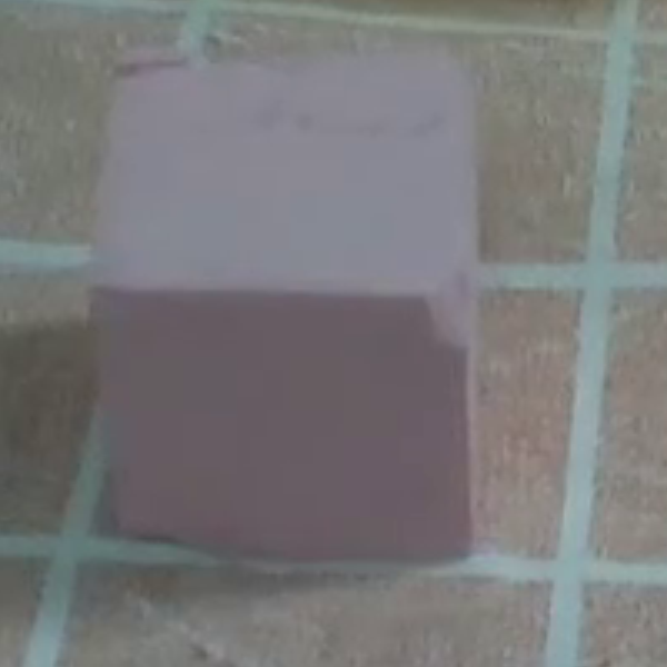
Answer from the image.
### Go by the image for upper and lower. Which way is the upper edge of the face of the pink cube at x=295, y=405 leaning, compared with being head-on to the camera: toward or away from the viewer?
toward

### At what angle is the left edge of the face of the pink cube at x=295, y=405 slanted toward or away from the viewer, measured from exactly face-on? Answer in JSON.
{"direction": "away", "degrees": 9}

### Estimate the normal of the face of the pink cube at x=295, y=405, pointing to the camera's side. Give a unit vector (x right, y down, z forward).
x=-0.10, y=0.69, z=-0.72

